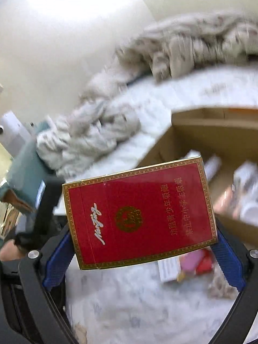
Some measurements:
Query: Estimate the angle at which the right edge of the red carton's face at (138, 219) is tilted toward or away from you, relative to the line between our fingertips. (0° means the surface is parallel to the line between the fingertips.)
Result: 0 degrees
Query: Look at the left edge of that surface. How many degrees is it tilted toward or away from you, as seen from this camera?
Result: away by 1 degree
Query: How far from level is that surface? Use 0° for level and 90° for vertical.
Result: 43 degrees
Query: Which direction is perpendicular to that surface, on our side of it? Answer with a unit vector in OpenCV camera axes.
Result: x=-0.08, y=-0.21, z=-0.98
